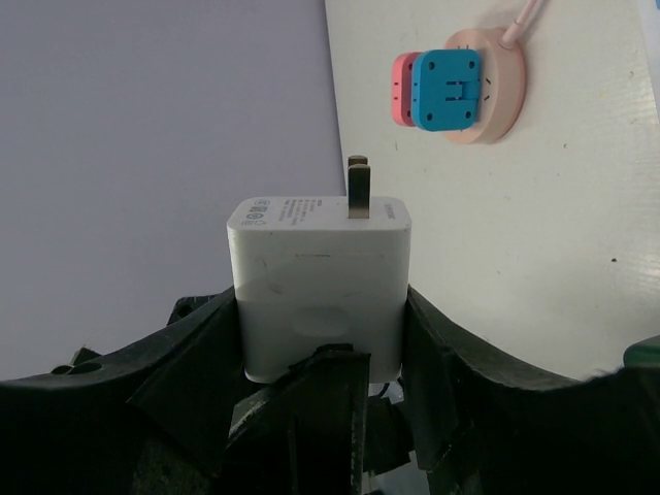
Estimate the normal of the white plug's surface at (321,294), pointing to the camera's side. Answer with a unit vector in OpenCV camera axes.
x=-0.01, y=0.38, z=-0.92
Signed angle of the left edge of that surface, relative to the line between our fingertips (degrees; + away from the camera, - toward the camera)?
-1
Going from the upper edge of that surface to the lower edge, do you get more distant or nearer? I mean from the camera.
more distant
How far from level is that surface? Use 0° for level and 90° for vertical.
71 deg
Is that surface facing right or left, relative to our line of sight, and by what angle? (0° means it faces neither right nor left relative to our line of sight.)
2 deg left
